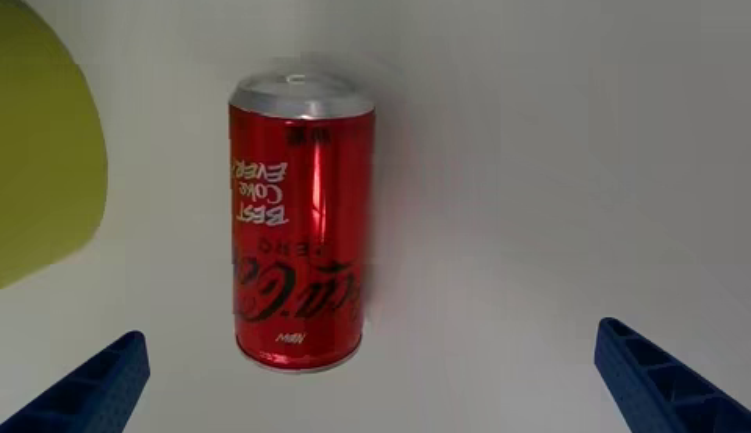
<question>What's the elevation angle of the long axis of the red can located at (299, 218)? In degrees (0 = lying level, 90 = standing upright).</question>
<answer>1 degree</answer>
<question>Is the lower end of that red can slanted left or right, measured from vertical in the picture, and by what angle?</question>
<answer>2 degrees left</answer>
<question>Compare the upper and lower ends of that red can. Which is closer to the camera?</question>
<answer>upper</answer>
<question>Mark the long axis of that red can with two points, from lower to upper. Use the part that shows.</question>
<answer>(295, 371) and (304, 70)</answer>
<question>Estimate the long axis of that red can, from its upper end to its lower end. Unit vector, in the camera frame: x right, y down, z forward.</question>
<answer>[-0.07, 0.91, 0.40]</answer>
